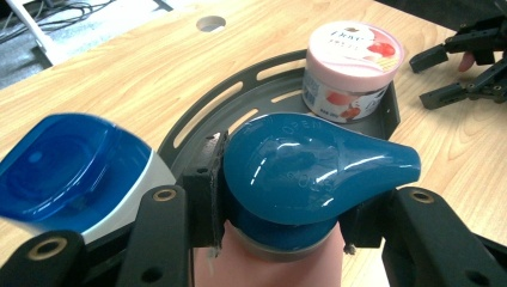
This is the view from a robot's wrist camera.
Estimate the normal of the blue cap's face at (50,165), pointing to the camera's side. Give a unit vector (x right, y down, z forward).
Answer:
x=0.03, y=-0.56, z=-0.83
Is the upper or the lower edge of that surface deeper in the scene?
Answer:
upper
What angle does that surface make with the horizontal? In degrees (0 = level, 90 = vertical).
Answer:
3 deg
